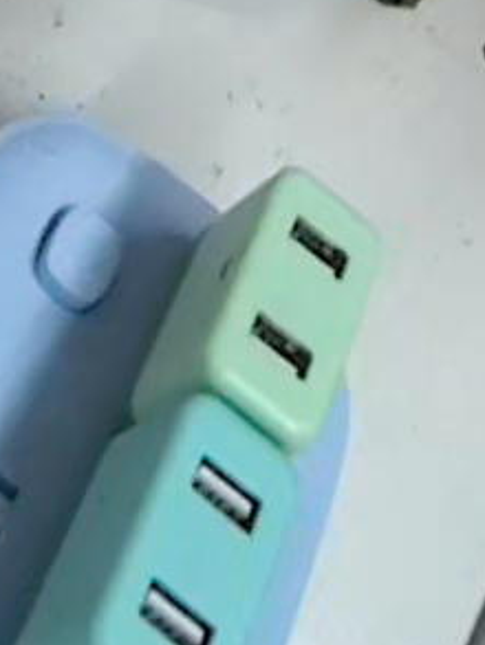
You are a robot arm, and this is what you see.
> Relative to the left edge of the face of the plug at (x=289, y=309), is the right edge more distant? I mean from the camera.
Yes
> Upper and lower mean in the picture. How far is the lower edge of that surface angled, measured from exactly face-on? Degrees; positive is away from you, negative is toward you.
-16
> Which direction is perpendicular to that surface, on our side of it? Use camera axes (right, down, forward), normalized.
x=0.46, y=-0.24, z=-0.86
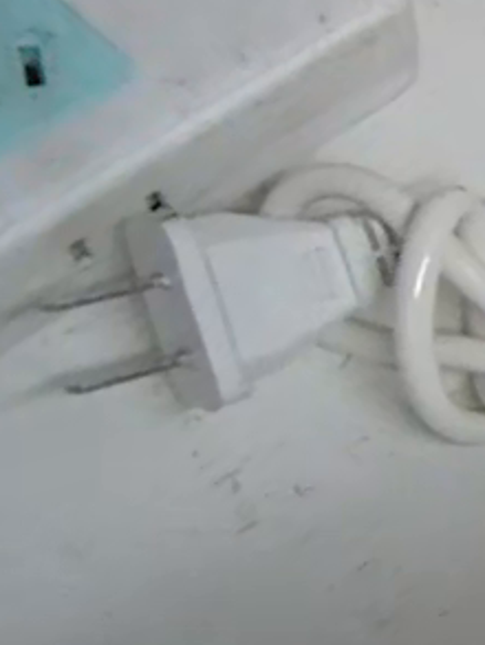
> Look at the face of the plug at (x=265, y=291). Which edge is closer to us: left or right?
The left edge
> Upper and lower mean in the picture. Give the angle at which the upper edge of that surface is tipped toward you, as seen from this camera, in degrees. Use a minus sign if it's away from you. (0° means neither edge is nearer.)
-3
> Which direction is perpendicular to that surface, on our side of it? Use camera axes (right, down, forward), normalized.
x=0.31, y=-0.04, z=-0.95
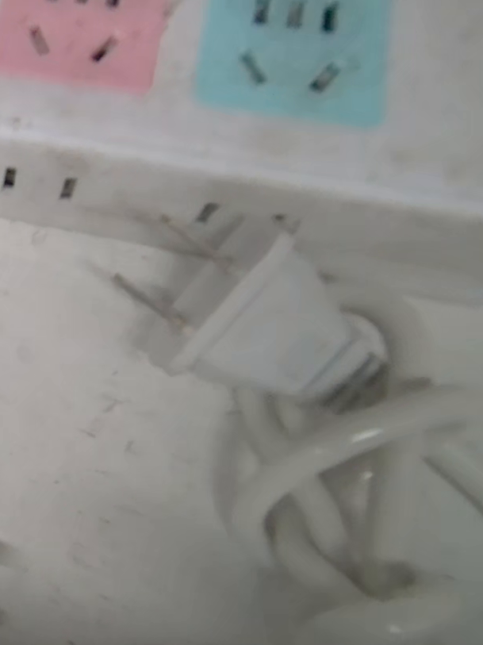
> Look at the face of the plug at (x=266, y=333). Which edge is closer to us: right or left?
The left edge
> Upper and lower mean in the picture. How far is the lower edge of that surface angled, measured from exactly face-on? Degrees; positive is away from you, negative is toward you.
18
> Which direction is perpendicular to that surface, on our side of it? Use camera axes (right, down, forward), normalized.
x=0.40, y=0.26, z=-0.88
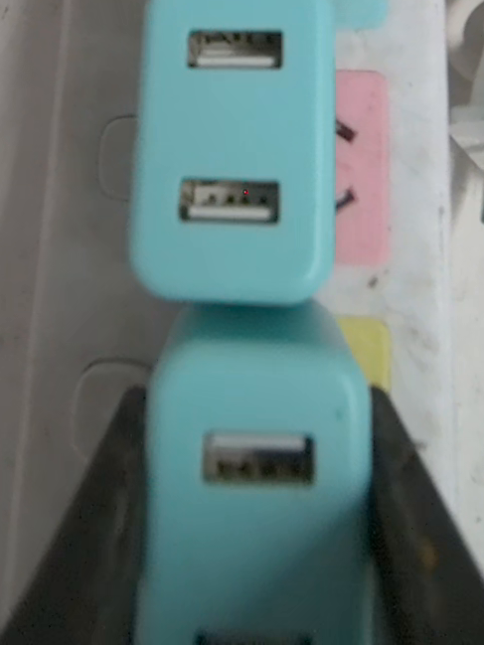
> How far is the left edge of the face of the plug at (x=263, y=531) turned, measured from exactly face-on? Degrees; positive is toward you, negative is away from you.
2
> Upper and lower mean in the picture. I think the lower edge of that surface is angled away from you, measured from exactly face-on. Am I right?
Yes
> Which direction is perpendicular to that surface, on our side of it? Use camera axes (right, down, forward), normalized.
x=0.00, y=0.19, z=-0.98
